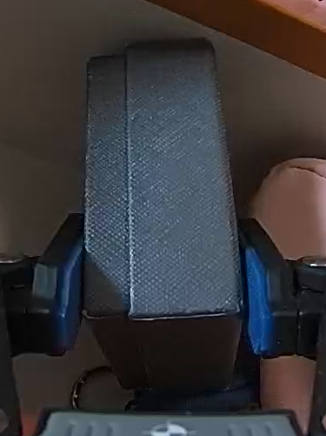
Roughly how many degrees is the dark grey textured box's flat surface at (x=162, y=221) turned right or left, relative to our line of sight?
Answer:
3° left
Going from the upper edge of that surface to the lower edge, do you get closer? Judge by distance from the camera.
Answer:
Yep
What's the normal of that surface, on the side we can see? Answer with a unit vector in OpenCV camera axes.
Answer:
x=-0.05, y=-0.42, z=-0.91
